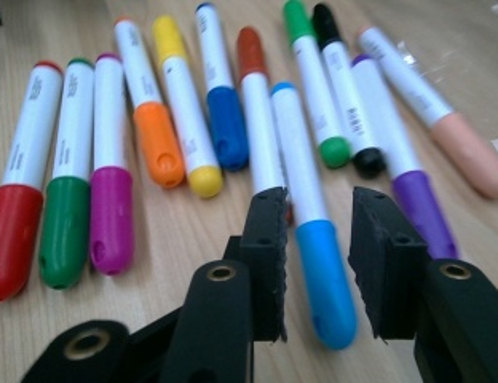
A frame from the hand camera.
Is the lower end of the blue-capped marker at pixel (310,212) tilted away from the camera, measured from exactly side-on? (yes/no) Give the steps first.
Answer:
Ends: lower (340,348); upper (282,82)
Axis, upper to lower (right, down, forward): x=0.09, y=0.83, z=-0.55
Result: No
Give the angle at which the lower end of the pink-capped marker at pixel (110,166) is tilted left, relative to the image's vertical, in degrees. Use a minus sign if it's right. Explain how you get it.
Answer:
Ends: lower (112,275); upper (109,54)
Result: -1
